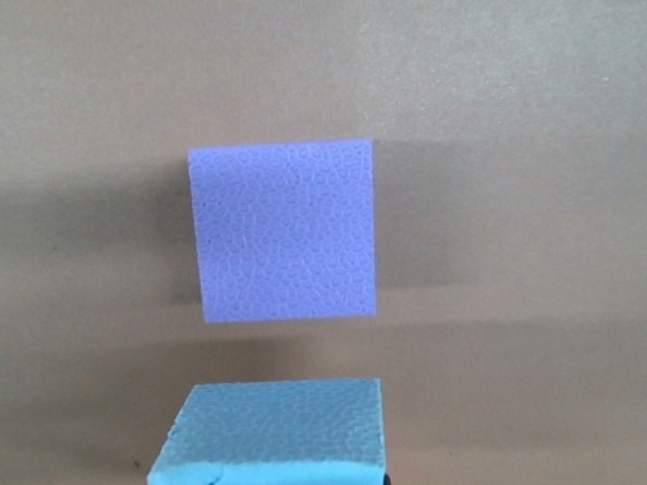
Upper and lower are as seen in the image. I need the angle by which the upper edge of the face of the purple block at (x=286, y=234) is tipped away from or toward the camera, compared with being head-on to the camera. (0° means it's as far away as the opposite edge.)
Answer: toward the camera by 6 degrees
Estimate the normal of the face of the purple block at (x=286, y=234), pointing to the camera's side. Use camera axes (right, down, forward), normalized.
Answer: x=0.00, y=0.12, z=-0.99
